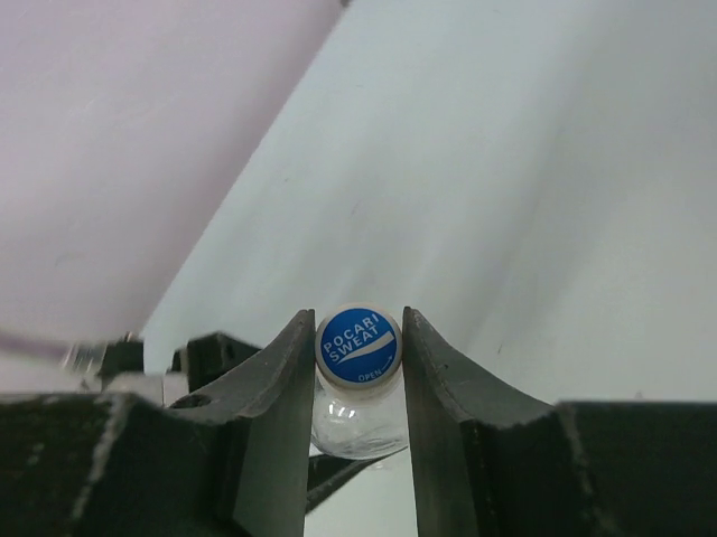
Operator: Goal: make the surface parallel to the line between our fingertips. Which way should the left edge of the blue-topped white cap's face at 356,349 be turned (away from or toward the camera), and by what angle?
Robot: 0 degrees.
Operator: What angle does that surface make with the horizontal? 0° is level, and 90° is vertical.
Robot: 30 degrees.
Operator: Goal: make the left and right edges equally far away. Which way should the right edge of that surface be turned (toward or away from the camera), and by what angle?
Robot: Turn it away from the camera by 2 degrees.
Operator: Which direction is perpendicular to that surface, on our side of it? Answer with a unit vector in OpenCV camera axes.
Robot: x=-0.03, y=-0.26, z=-0.96
